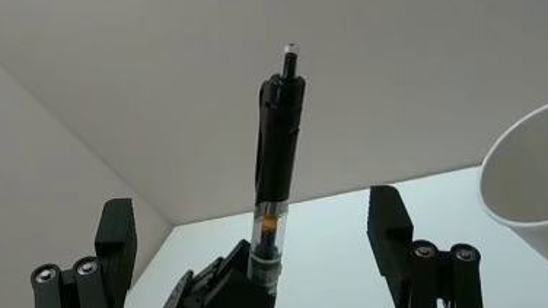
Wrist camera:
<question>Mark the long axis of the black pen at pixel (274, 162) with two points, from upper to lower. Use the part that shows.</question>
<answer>(288, 43) and (259, 291)</answer>
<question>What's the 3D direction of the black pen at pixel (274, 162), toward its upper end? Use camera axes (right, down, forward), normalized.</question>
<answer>[0.11, -0.88, -0.47]</answer>
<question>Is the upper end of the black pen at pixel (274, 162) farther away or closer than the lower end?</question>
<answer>closer</answer>
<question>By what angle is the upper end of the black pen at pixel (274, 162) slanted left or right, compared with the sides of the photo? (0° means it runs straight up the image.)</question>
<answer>7° right</answer>
